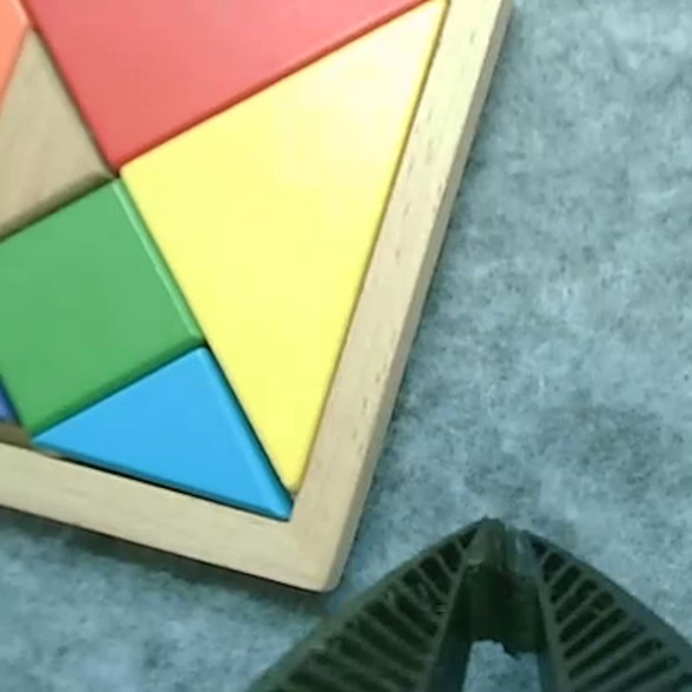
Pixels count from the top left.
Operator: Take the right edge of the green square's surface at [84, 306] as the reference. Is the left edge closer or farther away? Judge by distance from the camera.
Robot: Farther away
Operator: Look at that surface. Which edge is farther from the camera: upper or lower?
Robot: The upper edge
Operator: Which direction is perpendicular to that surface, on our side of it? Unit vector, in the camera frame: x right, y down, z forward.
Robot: (-0.27, -0.20, -0.94)
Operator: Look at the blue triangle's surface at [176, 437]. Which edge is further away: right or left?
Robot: The left edge
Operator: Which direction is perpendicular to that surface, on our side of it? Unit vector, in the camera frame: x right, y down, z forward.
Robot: (-0.26, -0.17, -0.95)
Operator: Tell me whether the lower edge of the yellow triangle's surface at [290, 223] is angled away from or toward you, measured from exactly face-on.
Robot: Toward me
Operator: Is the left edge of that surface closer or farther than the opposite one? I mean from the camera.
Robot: Farther
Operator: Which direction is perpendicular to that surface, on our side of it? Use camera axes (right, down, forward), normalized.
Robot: (-0.25, -0.20, -0.95)
